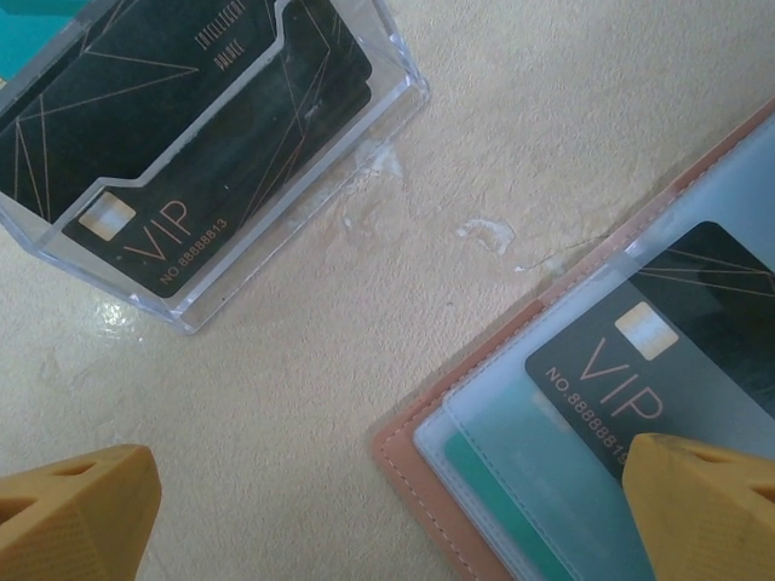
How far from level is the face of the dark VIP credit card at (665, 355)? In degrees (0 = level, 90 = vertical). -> 4°
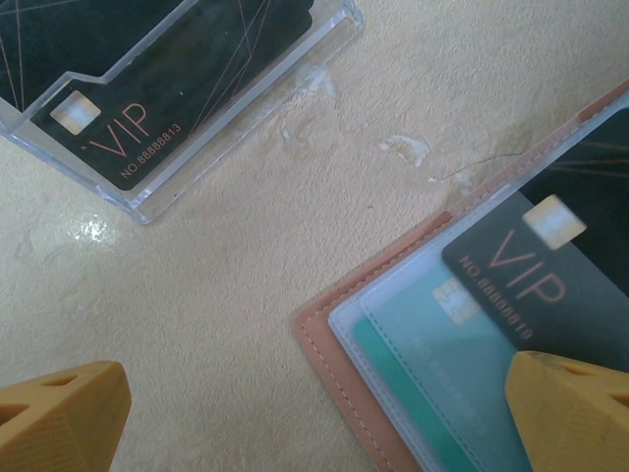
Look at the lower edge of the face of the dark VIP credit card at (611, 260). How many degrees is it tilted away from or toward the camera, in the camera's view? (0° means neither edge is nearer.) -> Toward by 16°
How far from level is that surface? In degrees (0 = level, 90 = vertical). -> 7°
